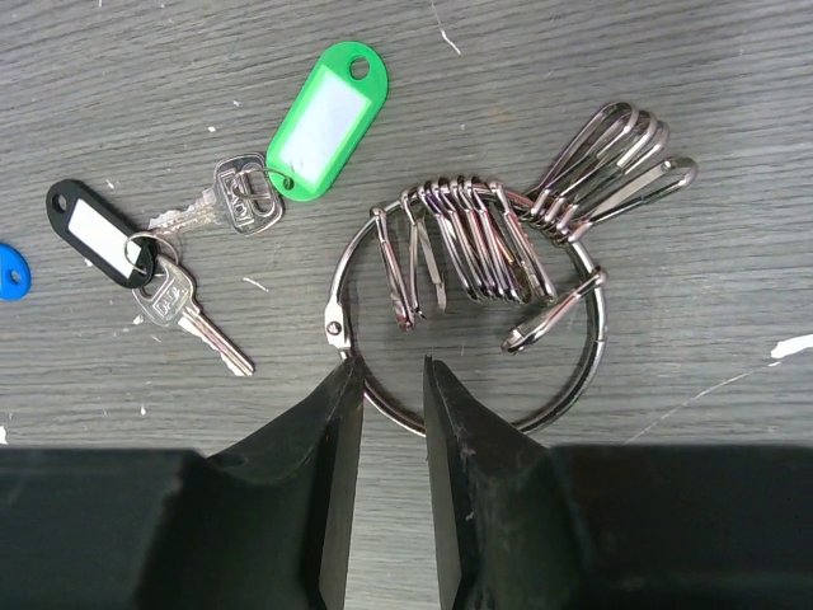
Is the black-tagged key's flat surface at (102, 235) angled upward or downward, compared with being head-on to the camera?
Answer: Down
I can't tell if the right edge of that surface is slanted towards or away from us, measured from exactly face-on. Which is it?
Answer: Towards
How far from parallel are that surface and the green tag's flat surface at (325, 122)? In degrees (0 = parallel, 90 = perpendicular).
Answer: 3°
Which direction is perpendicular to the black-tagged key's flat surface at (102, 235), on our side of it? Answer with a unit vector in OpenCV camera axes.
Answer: x=-0.25, y=0.23, z=-0.94
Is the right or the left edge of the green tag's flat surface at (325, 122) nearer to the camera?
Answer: The right edge
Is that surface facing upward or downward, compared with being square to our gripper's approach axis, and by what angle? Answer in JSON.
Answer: {"direction": "up", "degrees": 35}
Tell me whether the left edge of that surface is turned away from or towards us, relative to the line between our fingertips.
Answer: Away
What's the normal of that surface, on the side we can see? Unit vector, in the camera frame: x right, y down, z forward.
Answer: x=-0.20, y=0.25, z=-0.95
